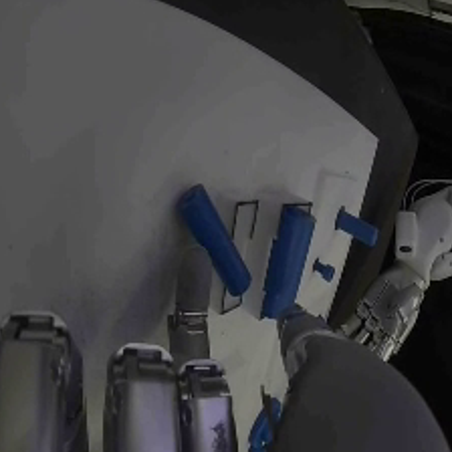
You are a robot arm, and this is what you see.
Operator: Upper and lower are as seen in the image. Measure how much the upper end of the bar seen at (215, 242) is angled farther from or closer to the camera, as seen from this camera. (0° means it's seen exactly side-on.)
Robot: 31 degrees closer
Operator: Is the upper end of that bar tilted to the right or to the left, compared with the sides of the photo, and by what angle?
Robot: 32 degrees left
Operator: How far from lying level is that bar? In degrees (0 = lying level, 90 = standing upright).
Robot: 15 degrees
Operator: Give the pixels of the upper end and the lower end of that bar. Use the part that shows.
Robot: (184, 193) and (245, 291)
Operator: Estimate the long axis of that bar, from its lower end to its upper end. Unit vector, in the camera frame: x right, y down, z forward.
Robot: [-0.51, -0.71, -0.48]
